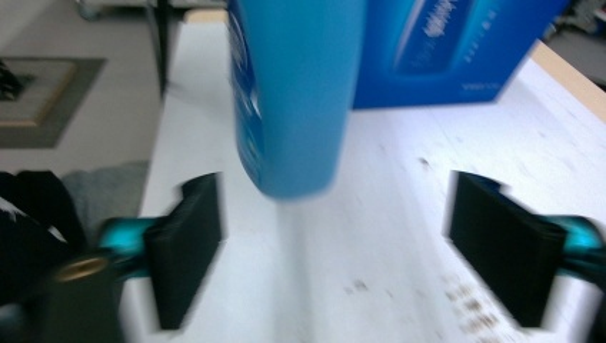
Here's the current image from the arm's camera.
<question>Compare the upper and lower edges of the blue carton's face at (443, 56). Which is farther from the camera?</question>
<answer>Lower.</answer>
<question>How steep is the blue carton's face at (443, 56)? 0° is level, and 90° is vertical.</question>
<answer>88°.</answer>
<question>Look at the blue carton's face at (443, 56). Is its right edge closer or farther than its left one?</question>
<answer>Farther.</answer>
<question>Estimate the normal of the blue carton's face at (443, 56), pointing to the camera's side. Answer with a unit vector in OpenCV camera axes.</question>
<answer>[0.14, 0.78, -0.60]</answer>
